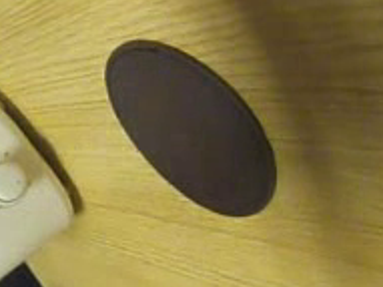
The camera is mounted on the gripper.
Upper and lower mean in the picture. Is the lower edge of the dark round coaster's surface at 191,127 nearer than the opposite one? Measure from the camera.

No.

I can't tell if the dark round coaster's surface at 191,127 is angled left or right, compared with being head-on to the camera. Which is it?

Left.

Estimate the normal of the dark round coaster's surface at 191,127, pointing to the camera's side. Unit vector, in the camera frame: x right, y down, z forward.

(-0.54, 0.56, -0.63)

